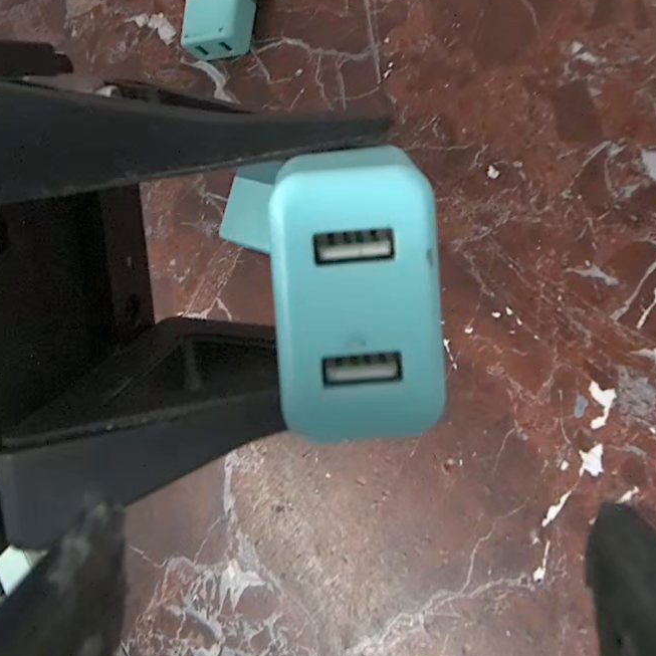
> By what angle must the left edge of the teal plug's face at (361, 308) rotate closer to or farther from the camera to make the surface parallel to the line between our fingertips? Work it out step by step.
Normal (right, down, forward): [-0.01, 0.31, -0.95]
Line between the fingertips: [1.00, 0.00, -0.02]
Result: 0 degrees
